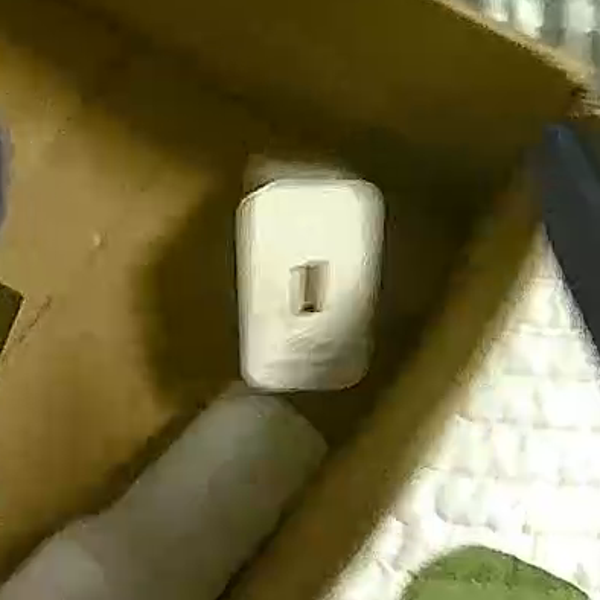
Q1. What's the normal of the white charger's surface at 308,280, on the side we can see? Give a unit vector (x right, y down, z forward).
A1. [0.01, 0.24, -0.97]

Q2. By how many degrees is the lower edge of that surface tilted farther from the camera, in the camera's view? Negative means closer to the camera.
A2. 12

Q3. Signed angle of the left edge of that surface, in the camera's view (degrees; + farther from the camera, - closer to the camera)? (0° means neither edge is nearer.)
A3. -1

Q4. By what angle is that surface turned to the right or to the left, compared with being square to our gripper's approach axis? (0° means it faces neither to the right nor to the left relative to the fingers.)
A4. To the left by 1°

